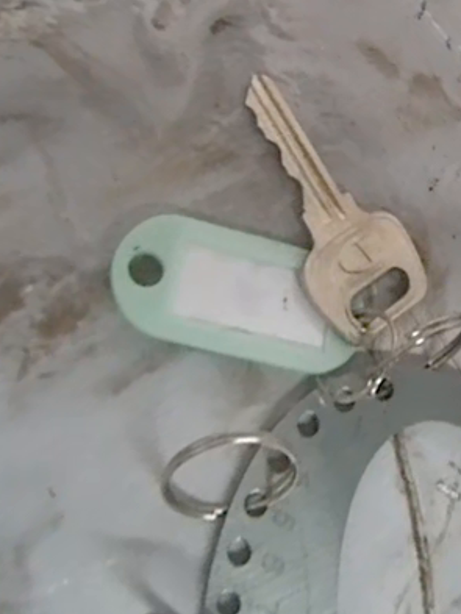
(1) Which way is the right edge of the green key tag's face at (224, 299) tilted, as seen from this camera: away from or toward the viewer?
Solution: Away from the viewer
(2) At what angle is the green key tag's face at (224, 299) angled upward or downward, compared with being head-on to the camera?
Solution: Upward by 9 deg
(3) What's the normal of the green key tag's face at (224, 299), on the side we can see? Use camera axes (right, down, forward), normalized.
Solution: [0.21, -0.15, -0.97]
